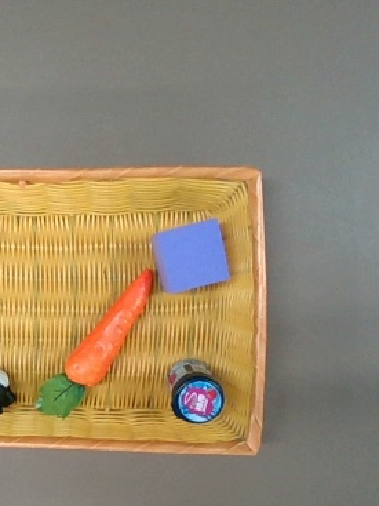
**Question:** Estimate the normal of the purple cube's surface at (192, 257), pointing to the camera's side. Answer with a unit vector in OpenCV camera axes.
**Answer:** (0.13, -0.04, -0.99)

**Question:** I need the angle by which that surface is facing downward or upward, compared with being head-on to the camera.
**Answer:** 2° upward

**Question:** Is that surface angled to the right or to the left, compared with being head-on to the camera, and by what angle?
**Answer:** 8° to the right

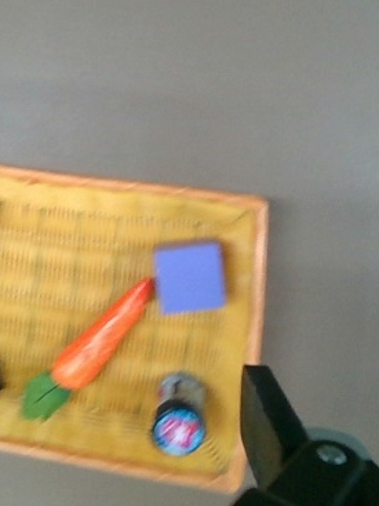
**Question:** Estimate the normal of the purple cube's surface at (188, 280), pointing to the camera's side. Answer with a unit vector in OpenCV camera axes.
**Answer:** (0.03, 0.12, -0.99)

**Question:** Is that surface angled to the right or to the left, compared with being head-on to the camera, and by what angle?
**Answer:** 1° to the right

